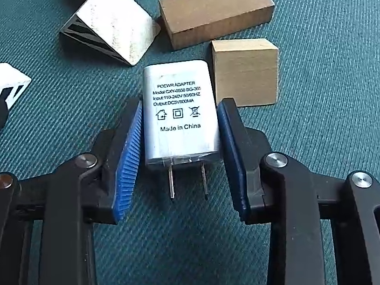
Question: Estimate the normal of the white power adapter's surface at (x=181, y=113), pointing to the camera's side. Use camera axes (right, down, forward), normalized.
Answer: (-0.03, -0.31, -0.95)

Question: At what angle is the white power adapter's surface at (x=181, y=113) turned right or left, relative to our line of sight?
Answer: Left by 4 degrees.

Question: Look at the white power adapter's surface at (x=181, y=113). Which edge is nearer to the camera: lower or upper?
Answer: Lower.

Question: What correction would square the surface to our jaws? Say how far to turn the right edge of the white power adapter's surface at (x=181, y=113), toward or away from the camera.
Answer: Turn it away from the camera by 3 degrees.

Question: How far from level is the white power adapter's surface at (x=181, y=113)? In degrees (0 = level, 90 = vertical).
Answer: 2 degrees.

